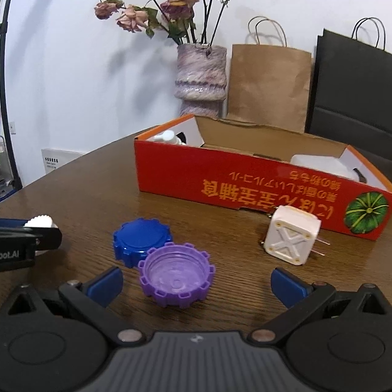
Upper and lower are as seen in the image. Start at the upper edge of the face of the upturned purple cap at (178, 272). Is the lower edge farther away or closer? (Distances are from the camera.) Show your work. Normal (right, down, forward): (0.03, -0.87, -0.50)
Result: Closer
